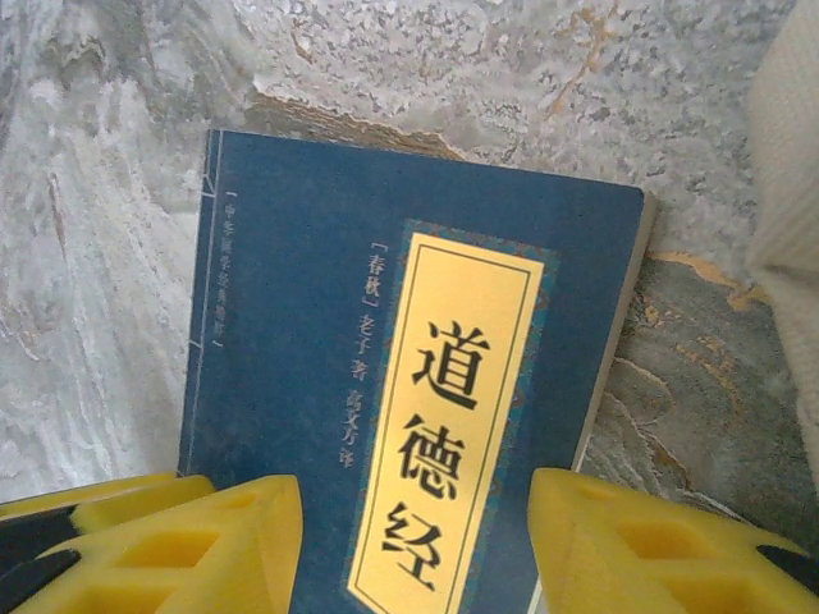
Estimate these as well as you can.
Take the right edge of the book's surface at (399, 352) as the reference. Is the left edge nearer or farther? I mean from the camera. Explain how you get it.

Normal (right, down, forward): x=-0.61, y=0.05, z=-0.79
Result: farther

